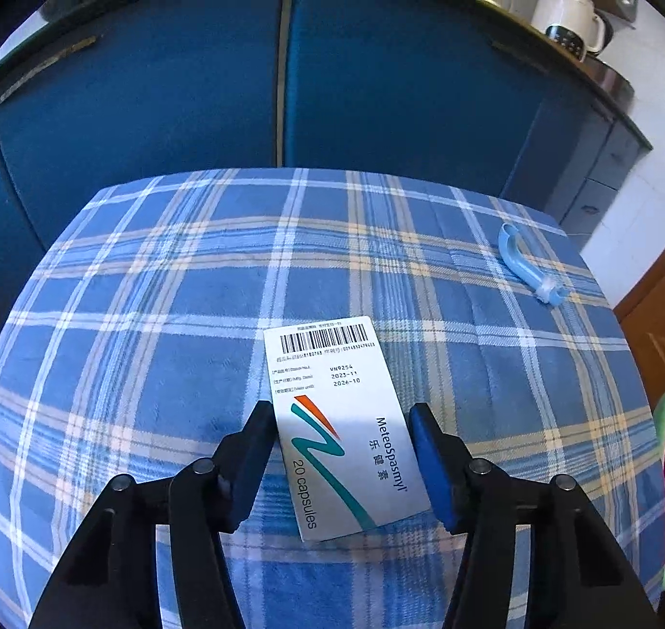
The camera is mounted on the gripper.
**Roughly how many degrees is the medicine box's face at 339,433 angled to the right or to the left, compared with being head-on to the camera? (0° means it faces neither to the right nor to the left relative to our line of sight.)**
2 degrees to the right

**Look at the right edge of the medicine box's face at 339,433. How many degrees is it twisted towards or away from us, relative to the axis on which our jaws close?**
2 degrees away from us

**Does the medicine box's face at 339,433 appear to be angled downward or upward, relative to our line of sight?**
upward

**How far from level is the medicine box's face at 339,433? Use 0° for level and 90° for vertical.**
5 degrees

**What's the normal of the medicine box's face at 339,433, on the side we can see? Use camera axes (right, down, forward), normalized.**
(0.01, -0.55, -0.83)

